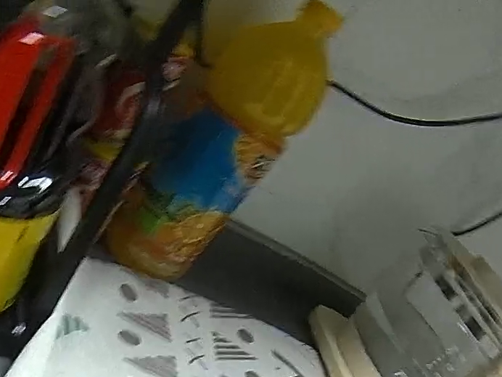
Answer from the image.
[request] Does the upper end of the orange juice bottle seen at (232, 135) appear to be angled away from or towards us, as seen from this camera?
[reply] towards
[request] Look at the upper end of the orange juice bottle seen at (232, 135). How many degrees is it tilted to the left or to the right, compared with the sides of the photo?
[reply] right by 39°
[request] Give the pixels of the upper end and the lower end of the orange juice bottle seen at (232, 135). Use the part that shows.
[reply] (335, 11) and (129, 268)
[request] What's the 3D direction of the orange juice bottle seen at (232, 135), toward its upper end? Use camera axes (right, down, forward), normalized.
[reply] [0.63, -0.75, -0.20]
